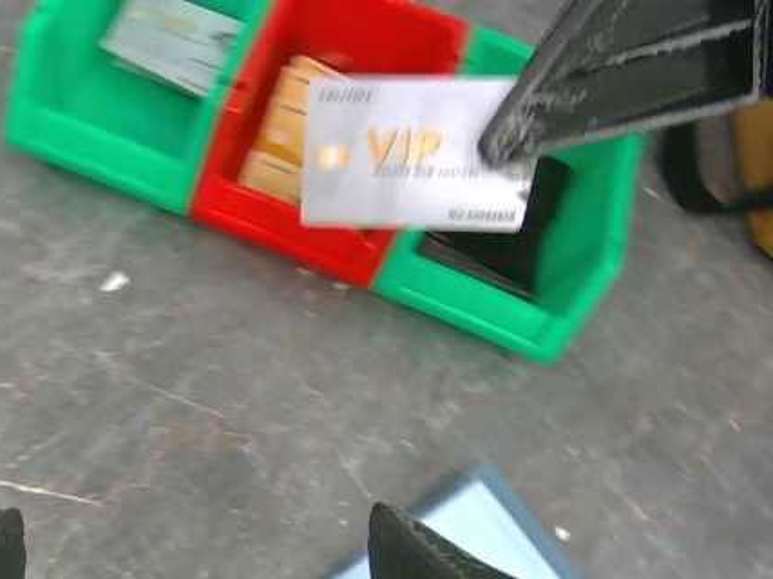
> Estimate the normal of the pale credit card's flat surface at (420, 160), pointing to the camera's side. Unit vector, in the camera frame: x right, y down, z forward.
[0.03, 0.25, -0.97]
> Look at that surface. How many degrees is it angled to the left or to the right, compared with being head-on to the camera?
4° right
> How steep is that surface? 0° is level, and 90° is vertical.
50°
